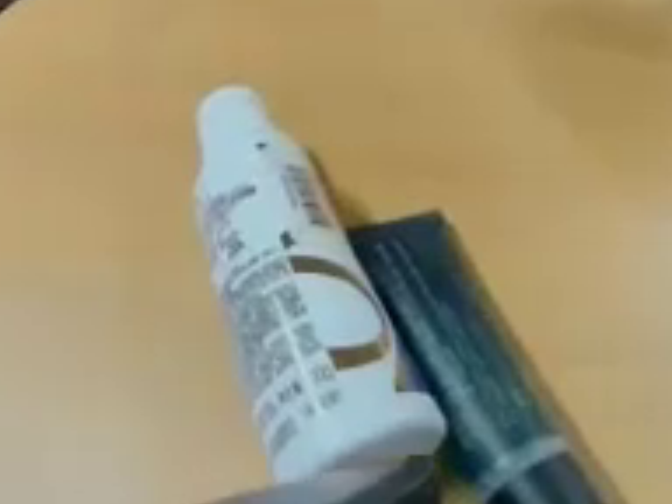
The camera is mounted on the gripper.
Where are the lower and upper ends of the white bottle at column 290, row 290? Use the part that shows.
column 373, row 484 and column 226, row 89
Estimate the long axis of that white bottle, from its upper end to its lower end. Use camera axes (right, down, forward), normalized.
x=0.32, y=0.70, z=-0.64
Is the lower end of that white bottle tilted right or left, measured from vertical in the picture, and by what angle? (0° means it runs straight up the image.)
Right by 20°
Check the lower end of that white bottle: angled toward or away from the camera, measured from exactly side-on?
Toward
